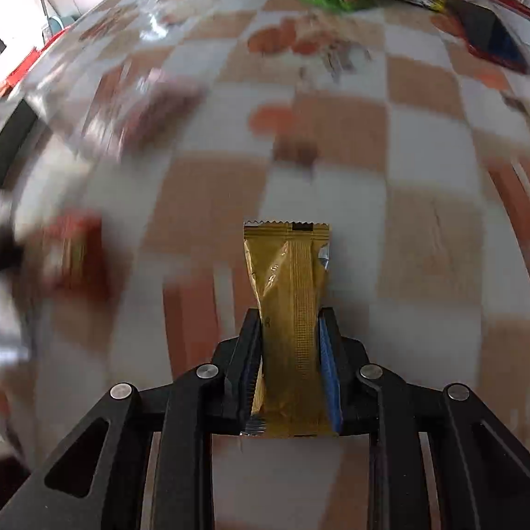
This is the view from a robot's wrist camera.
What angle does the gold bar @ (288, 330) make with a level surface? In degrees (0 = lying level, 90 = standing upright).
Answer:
2°.
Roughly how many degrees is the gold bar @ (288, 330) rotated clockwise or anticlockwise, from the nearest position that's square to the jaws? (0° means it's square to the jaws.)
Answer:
Anticlockwise by 4°.
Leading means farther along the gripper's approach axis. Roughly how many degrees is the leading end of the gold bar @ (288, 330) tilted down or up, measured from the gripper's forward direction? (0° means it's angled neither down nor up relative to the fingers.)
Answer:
Up by 54°.
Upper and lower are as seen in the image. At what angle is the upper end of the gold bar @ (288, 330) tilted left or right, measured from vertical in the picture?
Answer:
Left by 3°.
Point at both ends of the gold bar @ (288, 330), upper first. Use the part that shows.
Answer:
(282, 221) and (295, 438)
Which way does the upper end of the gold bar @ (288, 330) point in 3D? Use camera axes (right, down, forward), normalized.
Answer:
(-0.03, -0.95, 0.30)
